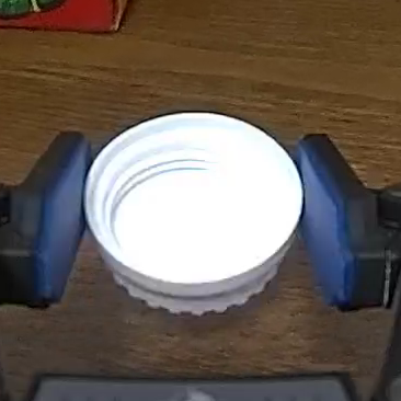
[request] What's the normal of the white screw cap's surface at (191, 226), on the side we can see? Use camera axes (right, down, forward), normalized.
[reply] [-0.05, -0.59, -0.81]
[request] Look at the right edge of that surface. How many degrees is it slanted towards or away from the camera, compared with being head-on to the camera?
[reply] 4 degrees towards
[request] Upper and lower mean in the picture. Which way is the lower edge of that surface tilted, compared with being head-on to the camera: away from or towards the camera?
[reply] towards
